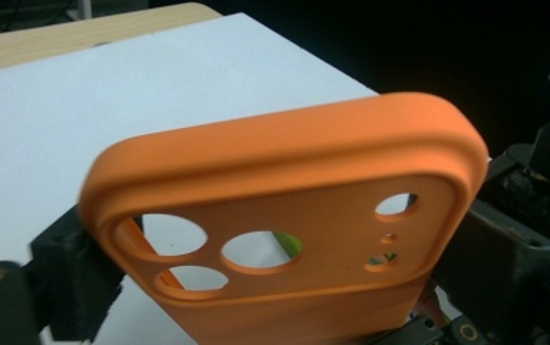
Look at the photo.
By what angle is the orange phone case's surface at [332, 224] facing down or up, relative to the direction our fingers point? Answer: down by 26 degrees
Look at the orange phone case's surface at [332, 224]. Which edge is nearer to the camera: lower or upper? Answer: upper
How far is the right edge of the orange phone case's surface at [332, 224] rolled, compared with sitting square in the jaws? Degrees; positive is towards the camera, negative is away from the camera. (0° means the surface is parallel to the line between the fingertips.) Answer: 0
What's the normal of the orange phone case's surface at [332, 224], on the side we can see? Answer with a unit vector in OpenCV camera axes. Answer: (0.07, 0.69, -0.72)
